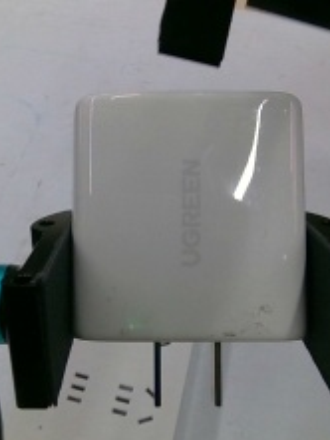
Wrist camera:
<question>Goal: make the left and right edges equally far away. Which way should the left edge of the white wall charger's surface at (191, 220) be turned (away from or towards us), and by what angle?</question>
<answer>Turn it away from us by 5 degrees.</answer>
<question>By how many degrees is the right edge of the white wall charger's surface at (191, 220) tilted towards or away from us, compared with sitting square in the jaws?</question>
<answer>Towards by 1 degree.</answer>
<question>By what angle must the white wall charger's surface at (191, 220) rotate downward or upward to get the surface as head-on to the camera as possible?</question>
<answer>Turn it down by 3 degrees.</answer>
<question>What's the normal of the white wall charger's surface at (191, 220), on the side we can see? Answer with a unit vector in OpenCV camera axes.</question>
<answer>(0.02, -0.06, -1.00)</answer>
